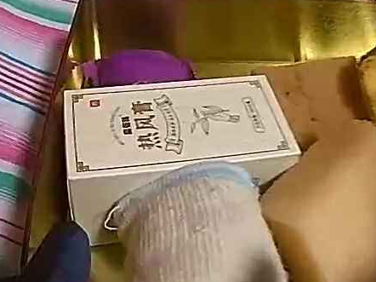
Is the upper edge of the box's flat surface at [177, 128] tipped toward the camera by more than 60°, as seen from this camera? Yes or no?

no

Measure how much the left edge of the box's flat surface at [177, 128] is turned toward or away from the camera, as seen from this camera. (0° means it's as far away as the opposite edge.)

4° toward the camera

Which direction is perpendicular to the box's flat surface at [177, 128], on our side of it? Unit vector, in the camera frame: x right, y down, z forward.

x=0.06, y=-0.68, z=-0.73

